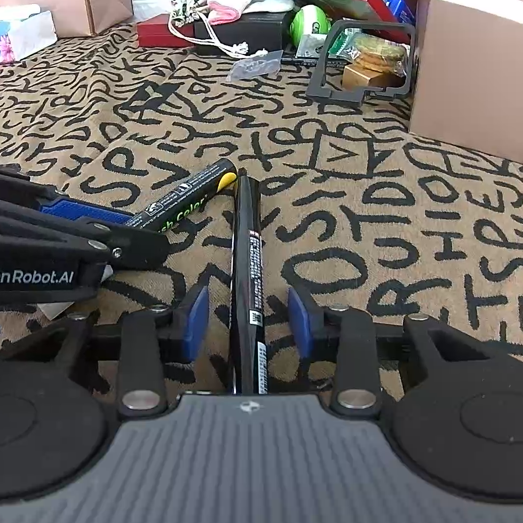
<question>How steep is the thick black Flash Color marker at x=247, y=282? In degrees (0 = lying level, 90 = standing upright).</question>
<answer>11°</answer>
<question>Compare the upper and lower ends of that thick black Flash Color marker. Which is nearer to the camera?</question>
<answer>Lower</answer>
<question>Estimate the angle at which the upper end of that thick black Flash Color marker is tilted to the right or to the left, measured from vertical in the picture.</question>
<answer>Left by 1°</answer>
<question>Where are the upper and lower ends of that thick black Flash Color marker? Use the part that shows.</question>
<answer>x=246, y=169 and x=249, y=394</answer>
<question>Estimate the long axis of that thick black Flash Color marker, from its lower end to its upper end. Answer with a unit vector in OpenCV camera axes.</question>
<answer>(-0.04, -0.65, 0.76)</answer>
